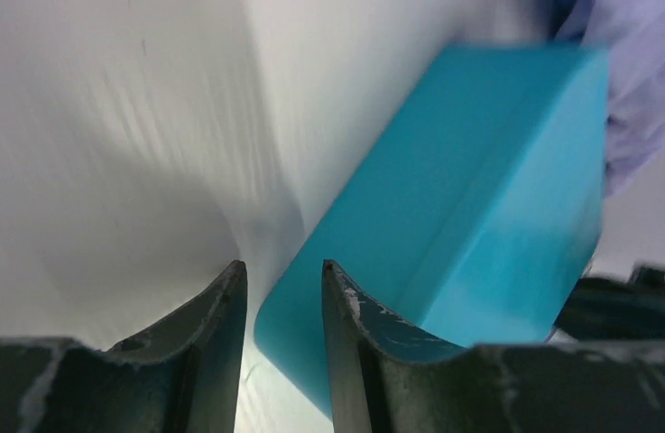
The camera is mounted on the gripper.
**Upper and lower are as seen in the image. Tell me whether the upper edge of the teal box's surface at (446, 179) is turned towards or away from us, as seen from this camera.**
away

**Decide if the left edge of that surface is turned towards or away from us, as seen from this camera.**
away

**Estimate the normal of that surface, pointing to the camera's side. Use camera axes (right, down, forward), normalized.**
[-0.42, -0.46, -0.78]

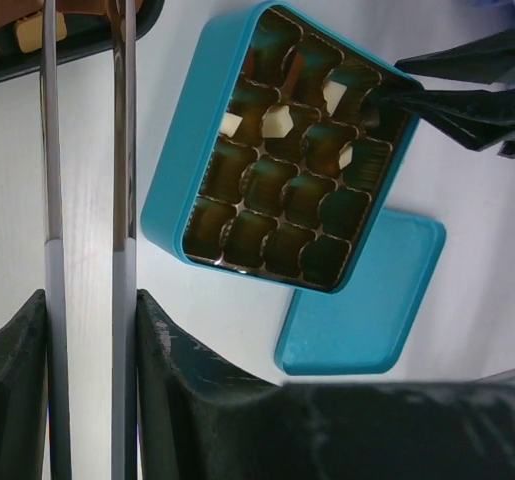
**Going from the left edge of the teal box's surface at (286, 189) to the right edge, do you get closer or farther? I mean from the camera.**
farther

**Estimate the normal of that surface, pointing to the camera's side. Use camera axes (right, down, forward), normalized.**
[0.62, 0.20, -0.76]

